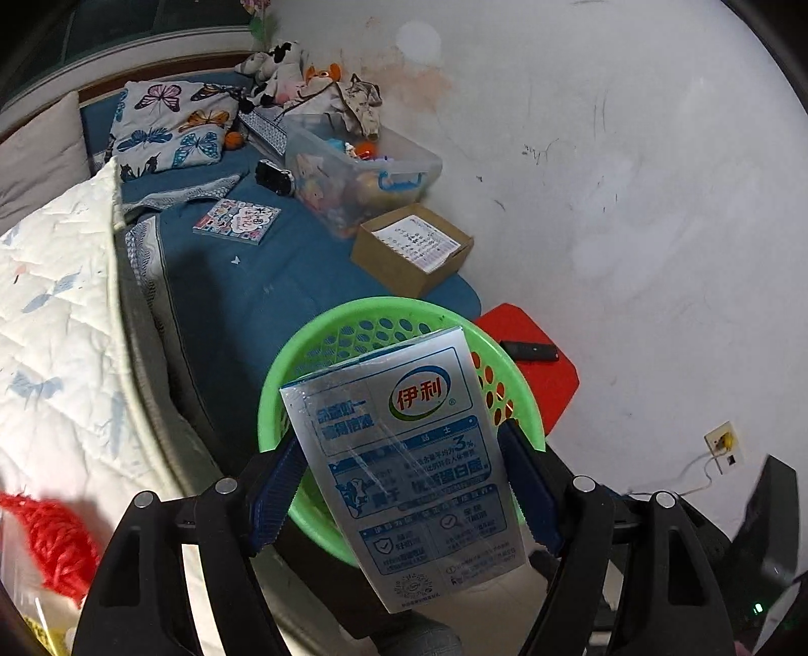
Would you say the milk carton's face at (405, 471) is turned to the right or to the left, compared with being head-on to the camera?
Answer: right
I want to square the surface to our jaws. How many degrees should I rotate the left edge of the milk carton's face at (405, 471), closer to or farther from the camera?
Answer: turn it farther from the camera by 7°
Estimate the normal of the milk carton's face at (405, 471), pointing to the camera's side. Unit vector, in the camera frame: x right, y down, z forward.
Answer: (0.14, -0.11, -0.98)
